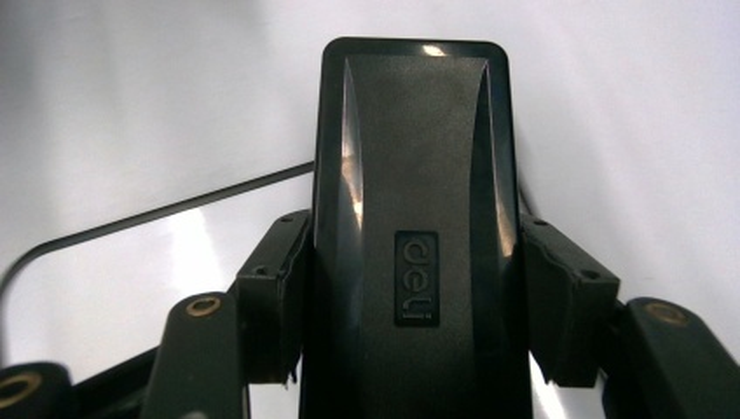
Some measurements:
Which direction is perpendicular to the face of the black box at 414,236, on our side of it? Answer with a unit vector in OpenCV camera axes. [-0.01, -0.25, -0.97]
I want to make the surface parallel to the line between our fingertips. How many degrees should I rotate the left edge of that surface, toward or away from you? turn it toward me by 1 degree
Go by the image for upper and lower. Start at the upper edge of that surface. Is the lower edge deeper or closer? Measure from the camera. closer
